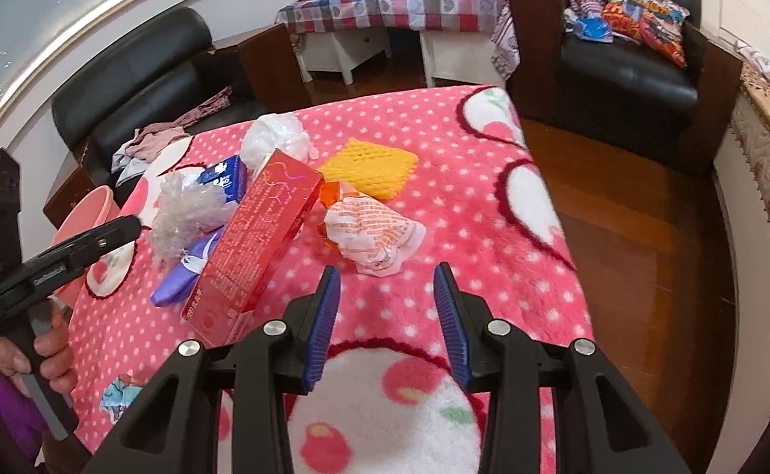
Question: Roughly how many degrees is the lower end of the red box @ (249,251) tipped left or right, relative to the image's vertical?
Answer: 28 degrees left.

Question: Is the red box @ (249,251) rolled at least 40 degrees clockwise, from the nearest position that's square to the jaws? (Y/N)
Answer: N

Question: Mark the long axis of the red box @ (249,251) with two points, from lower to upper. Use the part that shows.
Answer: (204,343) and (302,161)

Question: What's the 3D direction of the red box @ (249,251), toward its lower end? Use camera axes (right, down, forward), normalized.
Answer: x=-0.47, y=0.87, z=-0.12

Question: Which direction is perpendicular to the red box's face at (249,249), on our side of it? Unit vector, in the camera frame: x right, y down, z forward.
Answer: x=-0.03, y=-0.15, z=-0.99

